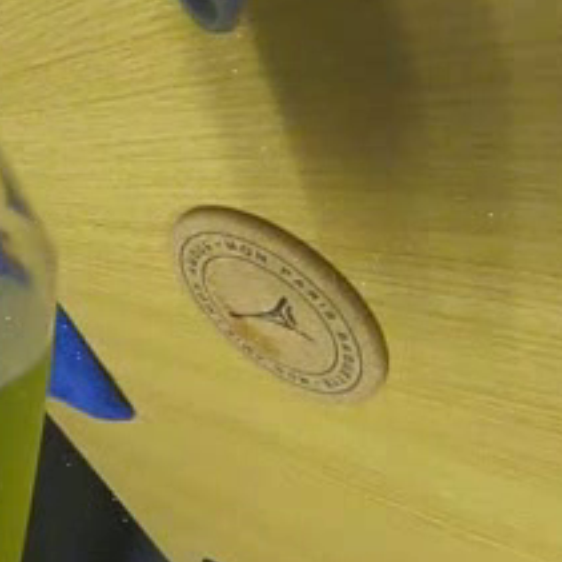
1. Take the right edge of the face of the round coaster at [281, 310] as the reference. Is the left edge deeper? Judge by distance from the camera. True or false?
true
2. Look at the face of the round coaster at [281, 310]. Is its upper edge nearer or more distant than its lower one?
nearer
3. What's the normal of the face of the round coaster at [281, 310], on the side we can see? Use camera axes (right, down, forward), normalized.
[-0.54, 0.67, -0.50]
